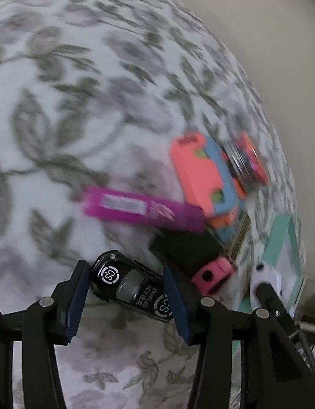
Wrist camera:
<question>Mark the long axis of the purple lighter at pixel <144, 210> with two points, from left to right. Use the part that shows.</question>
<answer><83, 199> and <205, 222></answer>
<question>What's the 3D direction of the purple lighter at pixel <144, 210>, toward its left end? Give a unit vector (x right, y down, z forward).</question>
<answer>[-0.97, -0.19, -0.17]</answer>
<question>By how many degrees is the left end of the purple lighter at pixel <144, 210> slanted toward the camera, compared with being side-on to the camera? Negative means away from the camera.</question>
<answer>7</answer>
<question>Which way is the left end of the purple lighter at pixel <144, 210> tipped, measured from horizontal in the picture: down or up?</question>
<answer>Up.</answer>
